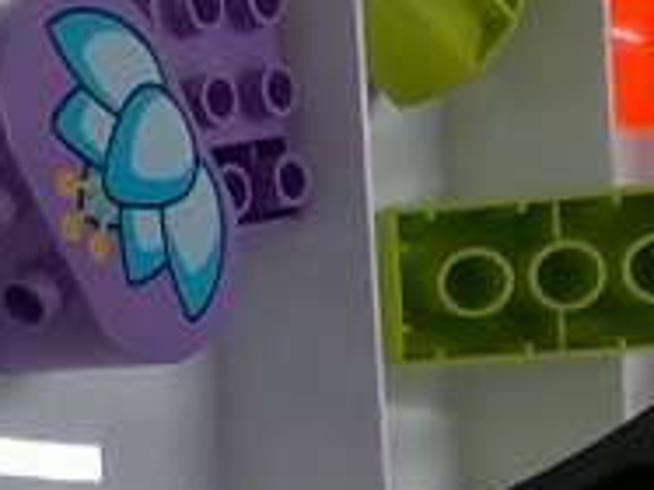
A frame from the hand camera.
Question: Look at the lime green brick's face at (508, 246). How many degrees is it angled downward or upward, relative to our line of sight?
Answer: up by 7 degrees

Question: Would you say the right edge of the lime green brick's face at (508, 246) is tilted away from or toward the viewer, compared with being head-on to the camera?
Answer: away

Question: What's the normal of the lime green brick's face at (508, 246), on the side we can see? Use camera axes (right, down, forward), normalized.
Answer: (0.36, -0.12, -0.93)

